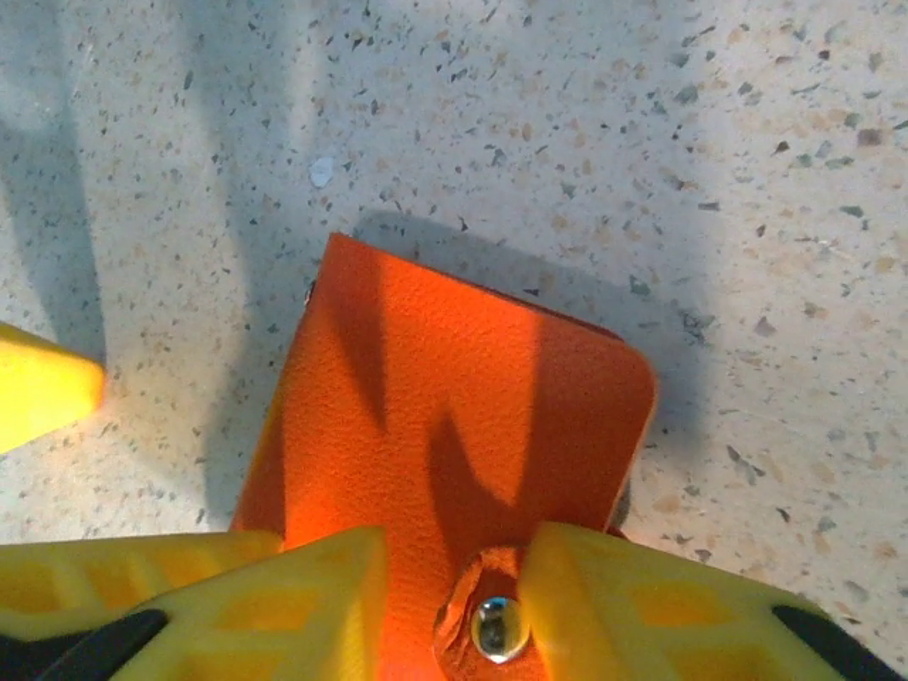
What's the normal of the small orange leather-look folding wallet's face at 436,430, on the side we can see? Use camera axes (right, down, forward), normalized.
(-0.41, -0.08, -0.91)
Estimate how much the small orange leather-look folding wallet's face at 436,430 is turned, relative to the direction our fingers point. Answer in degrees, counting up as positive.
31
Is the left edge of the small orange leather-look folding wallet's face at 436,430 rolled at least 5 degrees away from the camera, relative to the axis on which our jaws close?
yes
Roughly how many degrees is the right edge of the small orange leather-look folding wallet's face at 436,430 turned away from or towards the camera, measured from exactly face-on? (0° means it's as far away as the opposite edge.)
26 degrees towards
